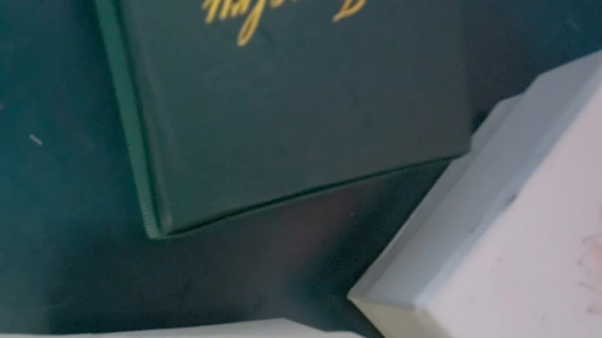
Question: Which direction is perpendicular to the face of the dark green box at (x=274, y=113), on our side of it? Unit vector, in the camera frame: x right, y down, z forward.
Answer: x=0.50, y=-0.20, z=-0.84

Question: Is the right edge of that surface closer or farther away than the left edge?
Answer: Farther away.

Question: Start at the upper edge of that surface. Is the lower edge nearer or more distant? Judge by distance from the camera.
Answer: Nearer.

